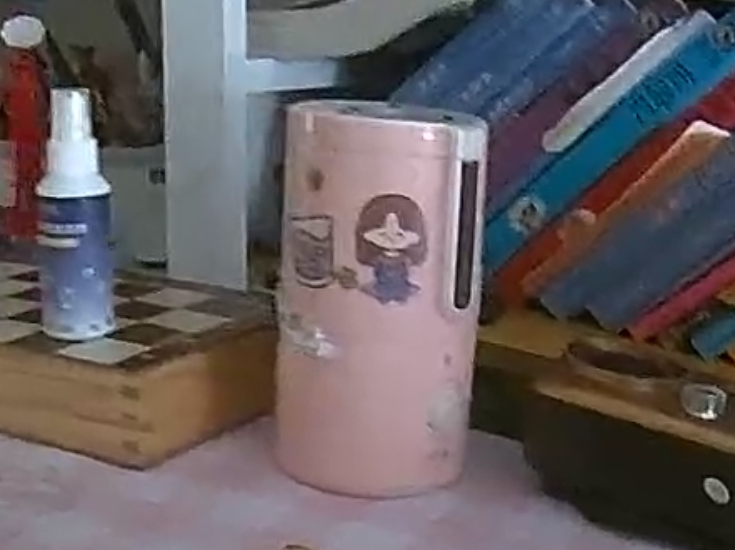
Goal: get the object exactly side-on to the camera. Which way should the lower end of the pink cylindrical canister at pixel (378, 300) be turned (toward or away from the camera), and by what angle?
turn it 13° toward the camera
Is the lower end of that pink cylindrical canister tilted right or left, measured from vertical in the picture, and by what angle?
4° left
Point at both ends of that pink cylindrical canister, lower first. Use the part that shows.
(363, 497) and (390, 104)
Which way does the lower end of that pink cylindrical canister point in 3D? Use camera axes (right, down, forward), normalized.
x=-0.08, y=0.98, z=0.20
